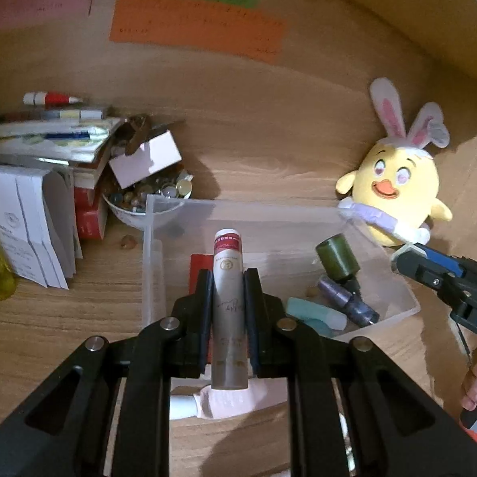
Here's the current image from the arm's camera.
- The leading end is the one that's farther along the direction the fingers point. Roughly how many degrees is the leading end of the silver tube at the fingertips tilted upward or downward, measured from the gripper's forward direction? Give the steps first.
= Ends: upper (227, 228); lower (231, 390)
Axis, lower to upper (right, down, forward): [-0.05, -0.70, 0.71]
Fingers: [-0.04, -0.36, 0.93]
Result: Upward by 24°
